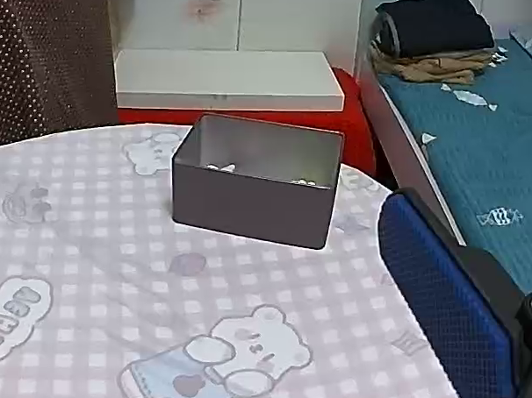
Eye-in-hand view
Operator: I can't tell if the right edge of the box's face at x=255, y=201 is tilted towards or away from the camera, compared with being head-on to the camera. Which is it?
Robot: towards
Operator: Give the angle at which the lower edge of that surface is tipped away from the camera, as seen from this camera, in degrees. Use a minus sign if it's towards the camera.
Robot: 37
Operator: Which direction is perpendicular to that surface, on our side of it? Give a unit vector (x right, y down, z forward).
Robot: [-0.20, 0.59, -0.78]
